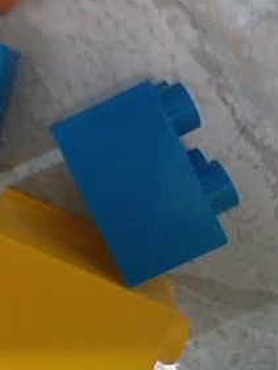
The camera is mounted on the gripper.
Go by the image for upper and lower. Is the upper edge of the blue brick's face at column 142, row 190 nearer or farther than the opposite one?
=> nearer
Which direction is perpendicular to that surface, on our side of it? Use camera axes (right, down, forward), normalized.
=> x=0.10, y=0.21, z=-0.97
